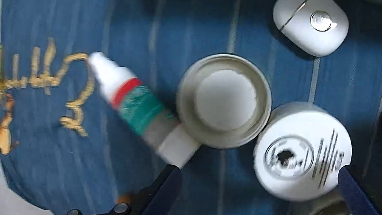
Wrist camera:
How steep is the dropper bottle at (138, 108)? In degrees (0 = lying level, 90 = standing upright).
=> 4°
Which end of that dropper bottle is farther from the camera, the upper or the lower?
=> upper
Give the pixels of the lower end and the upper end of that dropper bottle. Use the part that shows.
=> (190, 157) and (92, 53)
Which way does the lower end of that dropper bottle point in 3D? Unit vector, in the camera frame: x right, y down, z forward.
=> (0.74, 0.65, -0.17)
